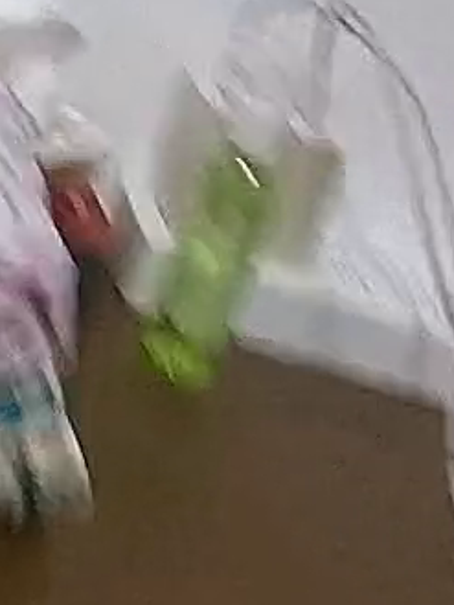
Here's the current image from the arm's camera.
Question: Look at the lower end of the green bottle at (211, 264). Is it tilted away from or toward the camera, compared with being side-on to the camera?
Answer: away

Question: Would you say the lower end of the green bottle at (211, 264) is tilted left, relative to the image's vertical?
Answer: yes

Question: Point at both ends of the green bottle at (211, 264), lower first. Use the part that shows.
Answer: (166, 379) and (252, 147)

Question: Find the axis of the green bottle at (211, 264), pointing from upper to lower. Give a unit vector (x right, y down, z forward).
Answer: x=-0.39, y=0.87, z=0.31

